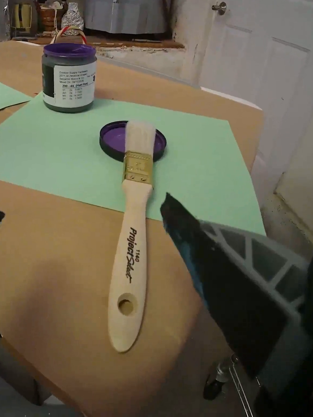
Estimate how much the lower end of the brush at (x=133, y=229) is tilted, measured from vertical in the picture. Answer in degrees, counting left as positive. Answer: 6
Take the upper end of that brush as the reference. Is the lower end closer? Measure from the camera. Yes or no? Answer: Yes
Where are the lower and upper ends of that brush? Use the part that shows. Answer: (x=119, y=352) and (x=142, y=121)
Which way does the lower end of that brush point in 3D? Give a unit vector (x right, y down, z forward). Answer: [-0.03, 0.78, -0.63]
